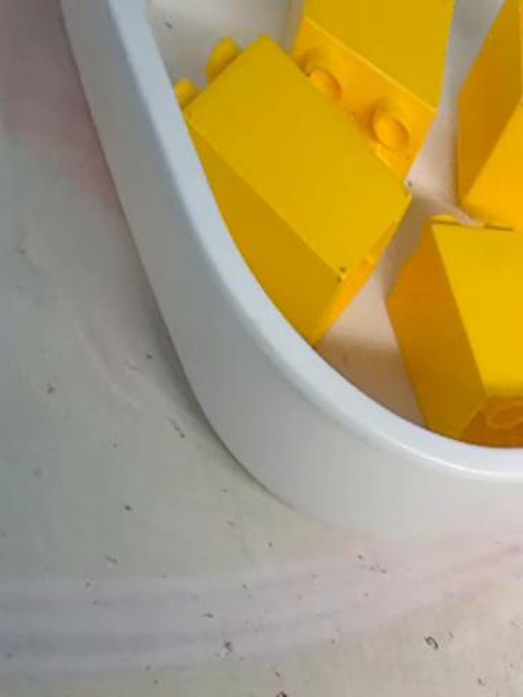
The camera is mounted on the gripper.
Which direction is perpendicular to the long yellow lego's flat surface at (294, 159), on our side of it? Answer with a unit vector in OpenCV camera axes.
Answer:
(0.29, -0.48, -0.83)
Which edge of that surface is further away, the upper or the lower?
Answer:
Upper
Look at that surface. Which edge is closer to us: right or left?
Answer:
Left
